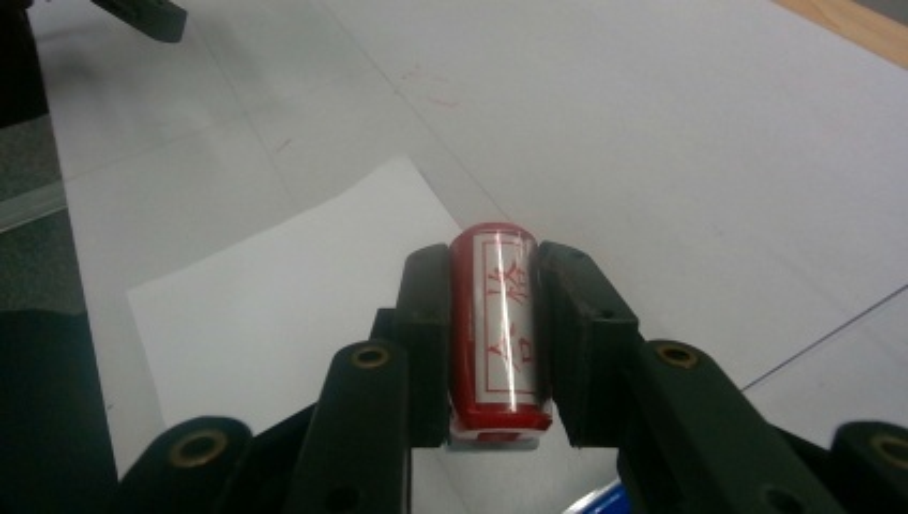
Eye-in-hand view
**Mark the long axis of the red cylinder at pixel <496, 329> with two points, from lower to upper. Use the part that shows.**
<502, 442> and <491, 224>

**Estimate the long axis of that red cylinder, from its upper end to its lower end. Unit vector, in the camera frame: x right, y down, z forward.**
[0.01, 0.90, -0.44]

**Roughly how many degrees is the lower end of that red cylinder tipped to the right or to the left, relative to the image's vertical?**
right by 3 degrees

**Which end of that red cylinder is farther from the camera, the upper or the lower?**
upper

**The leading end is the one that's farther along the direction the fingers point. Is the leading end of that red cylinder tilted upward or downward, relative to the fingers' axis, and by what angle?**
up by 46 degrees

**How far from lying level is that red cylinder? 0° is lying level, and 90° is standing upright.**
8 degrees

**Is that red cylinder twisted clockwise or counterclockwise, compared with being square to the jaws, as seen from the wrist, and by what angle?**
CCW by 1 degree

